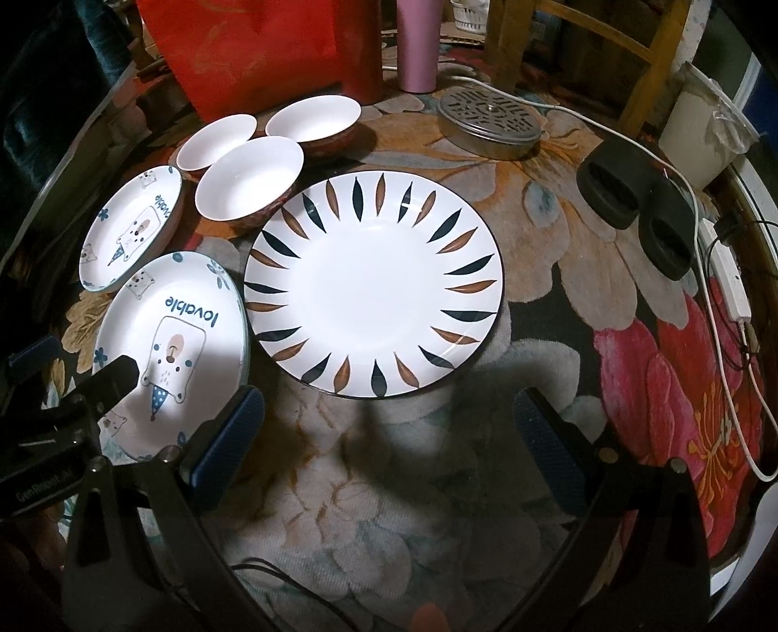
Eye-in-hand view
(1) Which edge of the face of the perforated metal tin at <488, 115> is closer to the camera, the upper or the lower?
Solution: The lower edge
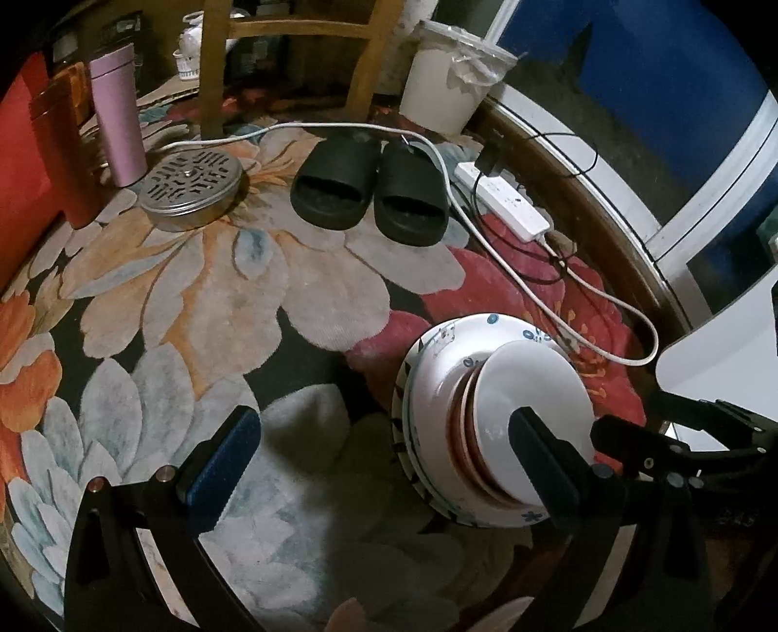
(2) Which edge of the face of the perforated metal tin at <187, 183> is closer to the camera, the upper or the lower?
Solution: The lower edge
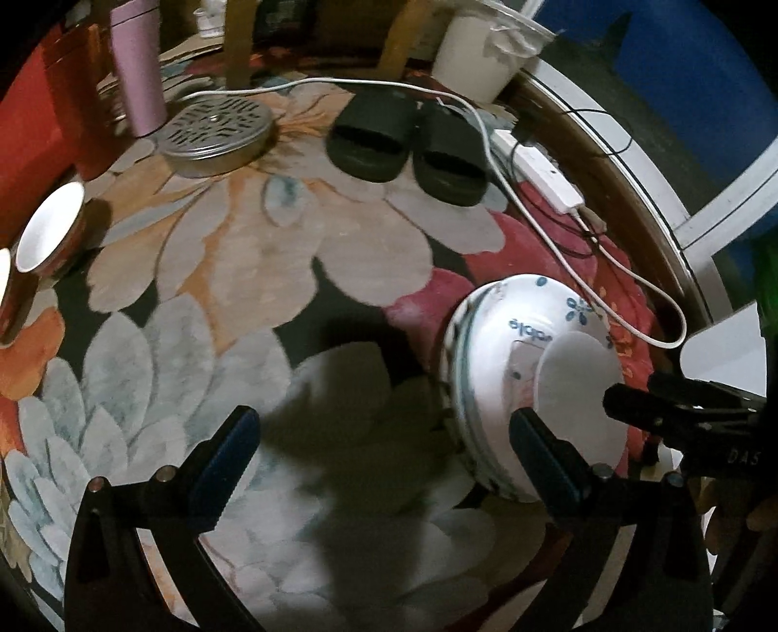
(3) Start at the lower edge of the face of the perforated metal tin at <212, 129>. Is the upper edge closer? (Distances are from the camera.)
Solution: No
